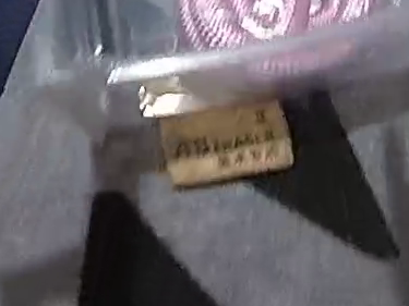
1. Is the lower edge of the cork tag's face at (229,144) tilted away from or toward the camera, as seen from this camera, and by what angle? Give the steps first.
Normal (right, down, forward): x=-0.02, y=-0.10, z=-1.00
Result: 6° toward the camera.
